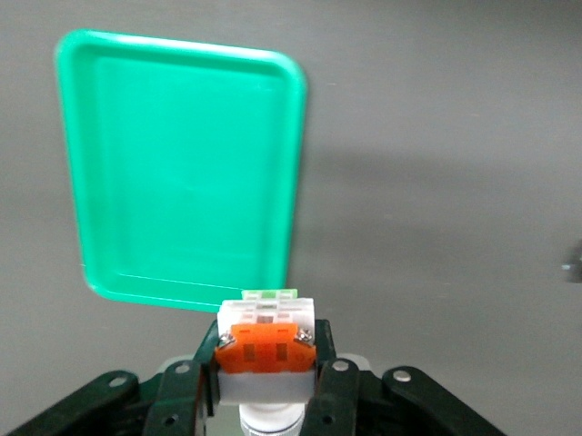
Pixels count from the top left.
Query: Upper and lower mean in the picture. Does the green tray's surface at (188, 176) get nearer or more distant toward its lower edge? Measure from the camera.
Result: More distant.
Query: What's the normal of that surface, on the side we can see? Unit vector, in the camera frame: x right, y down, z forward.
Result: (-0.05, 0.36, -0.93)
